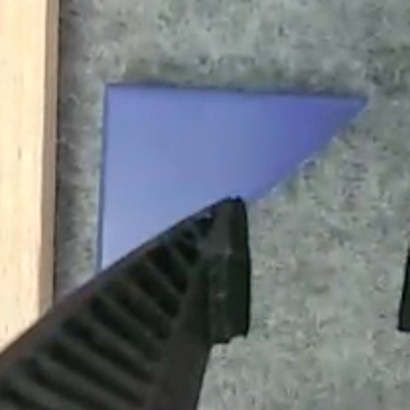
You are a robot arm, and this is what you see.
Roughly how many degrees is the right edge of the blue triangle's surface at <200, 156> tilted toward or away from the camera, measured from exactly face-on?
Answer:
7 deg toward the camera
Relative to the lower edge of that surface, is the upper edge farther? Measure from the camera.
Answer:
No
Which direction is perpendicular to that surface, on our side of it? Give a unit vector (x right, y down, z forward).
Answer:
(-0.11, 0.19, -0.97)
